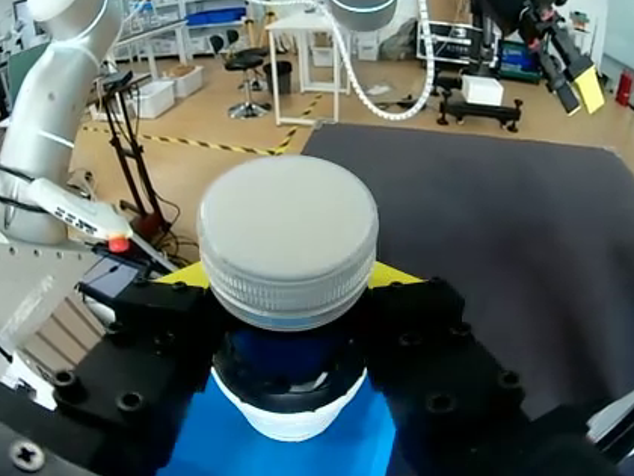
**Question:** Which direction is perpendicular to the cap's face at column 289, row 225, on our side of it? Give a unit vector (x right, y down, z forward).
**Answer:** x=0.03, y=-0.56, z=-0.83

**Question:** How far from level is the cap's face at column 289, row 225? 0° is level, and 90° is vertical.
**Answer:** 10°

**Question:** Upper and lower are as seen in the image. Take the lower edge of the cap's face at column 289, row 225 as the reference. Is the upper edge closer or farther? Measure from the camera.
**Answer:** farther

